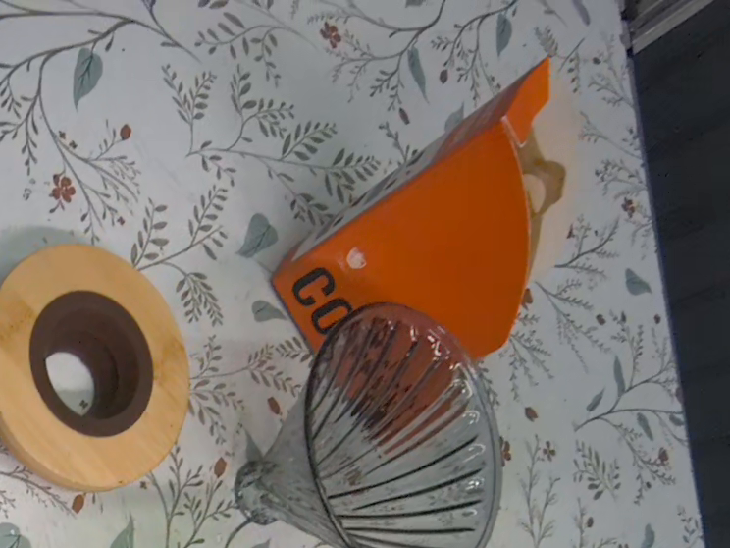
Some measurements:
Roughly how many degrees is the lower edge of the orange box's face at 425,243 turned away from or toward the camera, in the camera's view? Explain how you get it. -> Normal (right, down, forward): [-0.37, 0.35, -0.86]
Result: 20° away
